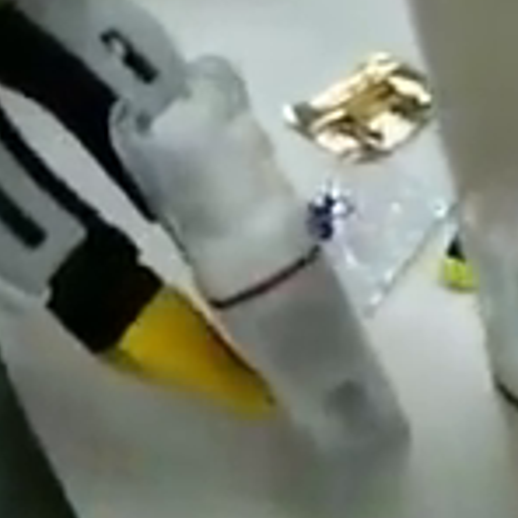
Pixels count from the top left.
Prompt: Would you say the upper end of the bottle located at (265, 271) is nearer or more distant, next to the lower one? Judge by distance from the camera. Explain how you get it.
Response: Ends: upper (166, 75); lower (379, 459)
Axis, lower to upper (right, down, forward): [-0.39, -0.70, -0.60]
Result: Nearer.

